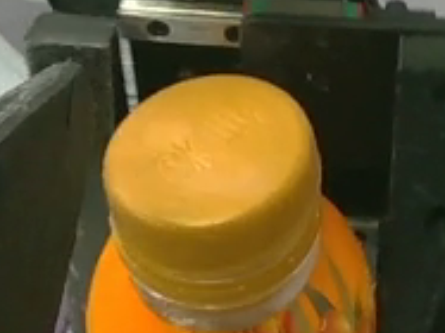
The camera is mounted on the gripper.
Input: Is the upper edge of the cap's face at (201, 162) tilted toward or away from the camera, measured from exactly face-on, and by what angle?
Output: Away from the camera by 38 degrees.
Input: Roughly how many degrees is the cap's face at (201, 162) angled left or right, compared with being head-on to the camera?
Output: Left by 10 degrees.
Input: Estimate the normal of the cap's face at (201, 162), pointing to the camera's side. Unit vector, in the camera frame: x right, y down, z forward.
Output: [-0.13, -0.60, -0.79]
